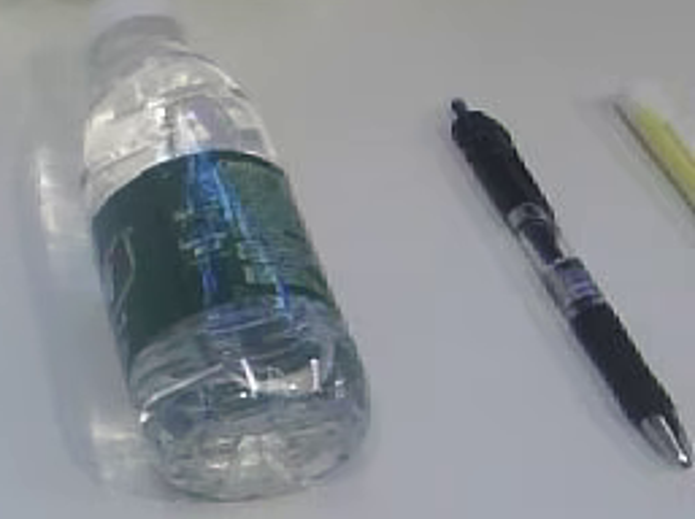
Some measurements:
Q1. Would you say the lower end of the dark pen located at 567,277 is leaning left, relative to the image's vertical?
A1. No.

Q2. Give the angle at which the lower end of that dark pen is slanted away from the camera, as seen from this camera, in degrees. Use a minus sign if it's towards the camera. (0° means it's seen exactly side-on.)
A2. -29

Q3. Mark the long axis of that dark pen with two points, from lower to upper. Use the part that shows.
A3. 682,468 and 459,99

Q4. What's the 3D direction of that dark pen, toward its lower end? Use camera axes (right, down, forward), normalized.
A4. x=0.34, y=0.77, z=-0.54

